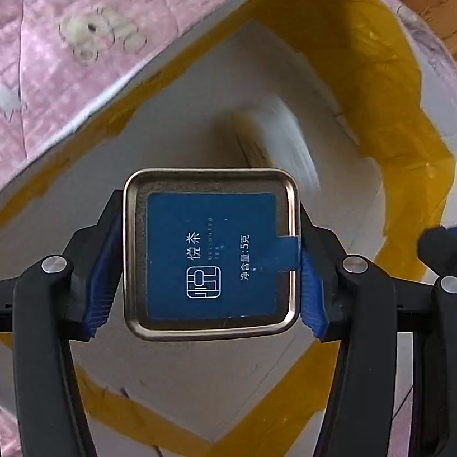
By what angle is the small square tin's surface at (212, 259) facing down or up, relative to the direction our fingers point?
34 deg up
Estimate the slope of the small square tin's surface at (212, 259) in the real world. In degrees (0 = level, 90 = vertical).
20 deg
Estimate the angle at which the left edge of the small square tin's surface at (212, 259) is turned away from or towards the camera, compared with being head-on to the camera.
6 deg towards
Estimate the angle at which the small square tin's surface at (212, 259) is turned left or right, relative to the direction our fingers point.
4 deg right
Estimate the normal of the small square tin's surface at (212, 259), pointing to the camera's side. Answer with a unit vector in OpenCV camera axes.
(0.15, 0.02, -0.99)
